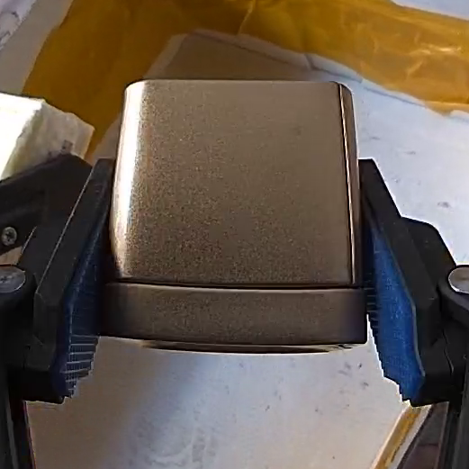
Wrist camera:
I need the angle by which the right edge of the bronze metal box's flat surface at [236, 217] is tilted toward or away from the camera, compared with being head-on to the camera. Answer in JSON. {"direction": "toward", "degrees": 3}
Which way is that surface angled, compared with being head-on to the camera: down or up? up
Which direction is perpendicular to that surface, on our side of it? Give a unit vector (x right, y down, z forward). [-0.05, -0.22, -0.97]
